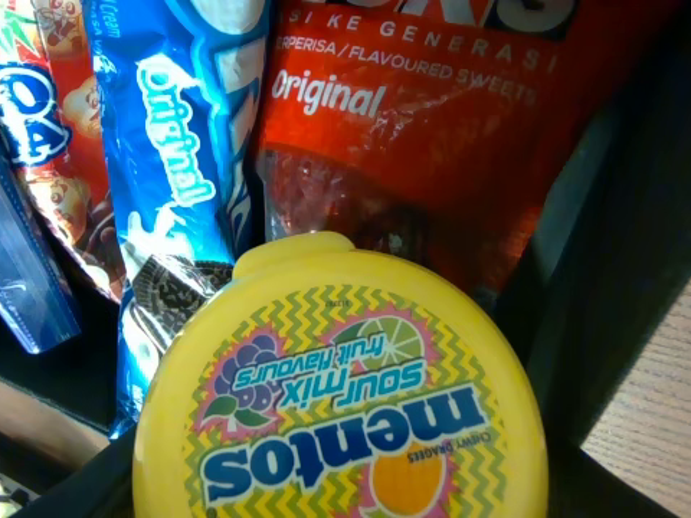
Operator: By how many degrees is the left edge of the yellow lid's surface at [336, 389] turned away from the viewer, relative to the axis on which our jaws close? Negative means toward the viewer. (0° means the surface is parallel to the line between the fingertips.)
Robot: 1
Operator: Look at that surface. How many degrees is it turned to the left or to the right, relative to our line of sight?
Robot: 1 degree left.
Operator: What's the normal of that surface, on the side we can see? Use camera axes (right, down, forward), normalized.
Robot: [0.01, -0.35, -0.94]
